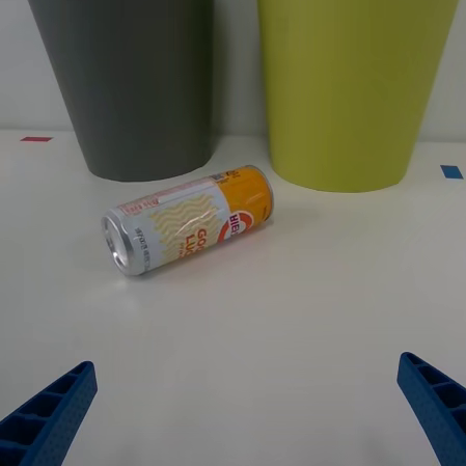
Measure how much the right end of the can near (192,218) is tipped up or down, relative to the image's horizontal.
up by 22 deg
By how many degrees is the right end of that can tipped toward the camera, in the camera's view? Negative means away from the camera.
-22
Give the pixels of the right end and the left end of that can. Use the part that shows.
(271,187) and (110,251)
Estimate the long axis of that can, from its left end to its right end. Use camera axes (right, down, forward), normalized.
(0.82, -0.36, 0.44)
